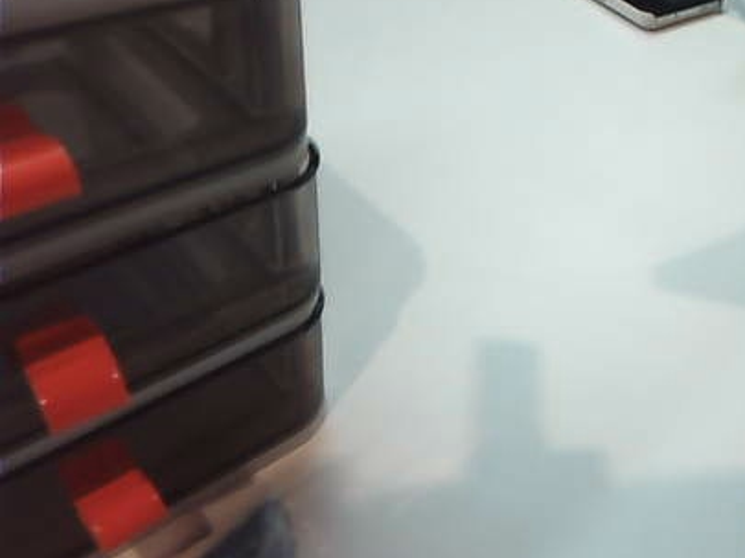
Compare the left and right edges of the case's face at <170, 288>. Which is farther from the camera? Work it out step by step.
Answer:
Normal (right, down, forward): [0.55, 0.55, -0.62]
Result: Right.
